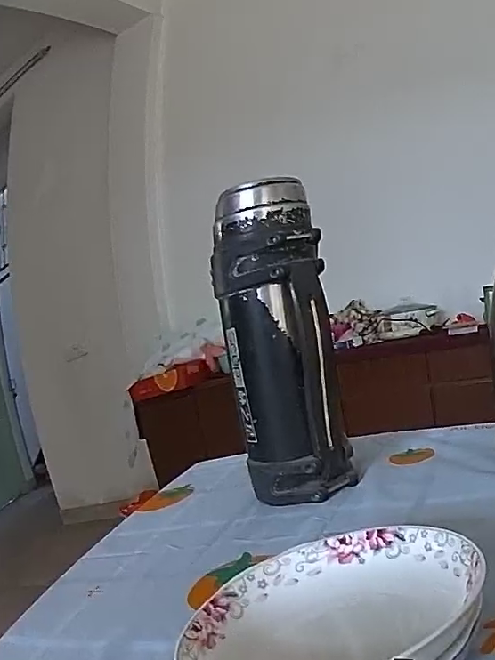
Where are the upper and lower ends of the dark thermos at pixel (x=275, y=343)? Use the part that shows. (x=254, y=181) and (x=312, y=504)
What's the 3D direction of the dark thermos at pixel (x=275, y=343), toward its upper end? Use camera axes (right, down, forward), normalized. x=-0.22, y=-0.98, z=0.01
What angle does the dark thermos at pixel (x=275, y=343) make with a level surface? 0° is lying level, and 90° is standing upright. 88 degrees
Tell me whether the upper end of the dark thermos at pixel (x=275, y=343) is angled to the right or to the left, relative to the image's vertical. To the left
